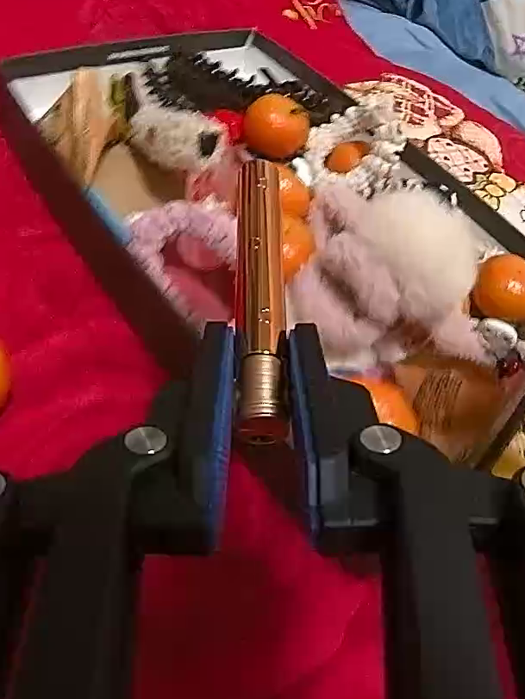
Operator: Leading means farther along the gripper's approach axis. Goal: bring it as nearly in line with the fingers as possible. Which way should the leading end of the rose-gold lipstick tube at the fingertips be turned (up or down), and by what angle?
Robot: Turn it 31° down.
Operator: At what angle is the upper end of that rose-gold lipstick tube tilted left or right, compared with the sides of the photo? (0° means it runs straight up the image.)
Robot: 1° left.
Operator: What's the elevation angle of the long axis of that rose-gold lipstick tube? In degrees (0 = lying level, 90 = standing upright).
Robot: 6°.
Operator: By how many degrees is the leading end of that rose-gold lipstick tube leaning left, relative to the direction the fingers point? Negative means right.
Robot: 0
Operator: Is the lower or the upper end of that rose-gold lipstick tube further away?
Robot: Upper.
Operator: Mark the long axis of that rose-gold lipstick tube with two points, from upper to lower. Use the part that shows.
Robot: [258, 159] and [262, 443]
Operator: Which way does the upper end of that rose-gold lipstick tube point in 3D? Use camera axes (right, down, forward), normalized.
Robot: x=-0.01, y=-0.89, z=0.46
